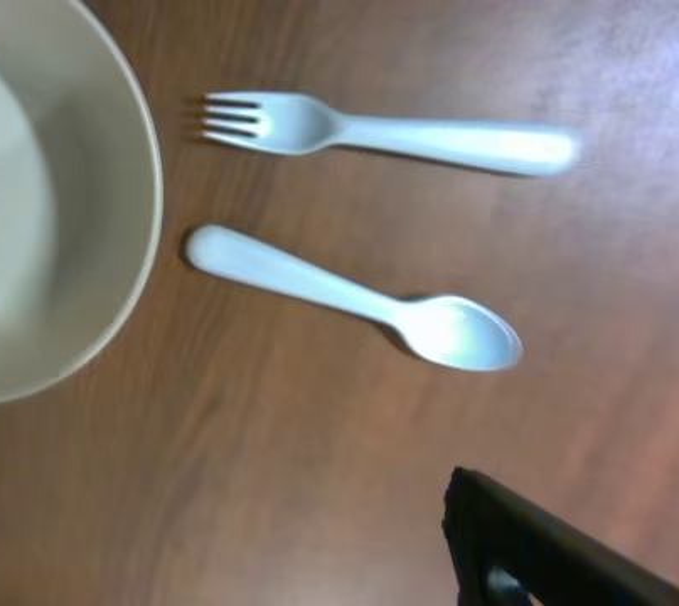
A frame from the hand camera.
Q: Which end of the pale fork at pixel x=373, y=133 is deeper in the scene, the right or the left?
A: the right end
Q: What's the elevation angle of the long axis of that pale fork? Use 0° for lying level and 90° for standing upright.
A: 0°
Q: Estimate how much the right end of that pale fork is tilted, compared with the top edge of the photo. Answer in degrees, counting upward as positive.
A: -6
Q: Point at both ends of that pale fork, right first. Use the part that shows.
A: x=577, y=155 and x=203, y=114
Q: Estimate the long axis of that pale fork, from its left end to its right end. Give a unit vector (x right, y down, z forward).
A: (0.96, 0.12, 0.27)
